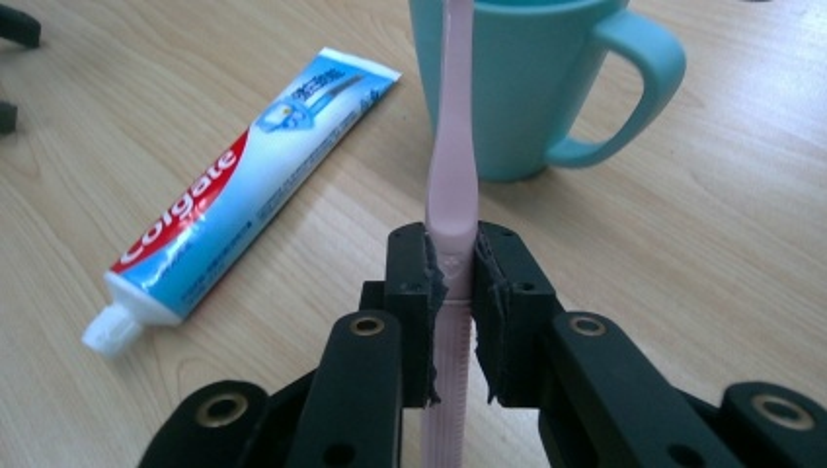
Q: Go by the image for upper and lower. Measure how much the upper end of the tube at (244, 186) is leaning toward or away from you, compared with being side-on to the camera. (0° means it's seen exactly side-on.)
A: Away from me by 26 degrees.
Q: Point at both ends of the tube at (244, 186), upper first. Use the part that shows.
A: (372, 44) and (97, 351)
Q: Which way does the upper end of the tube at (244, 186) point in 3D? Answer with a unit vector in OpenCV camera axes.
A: [0.43, -0.75, 0.49]
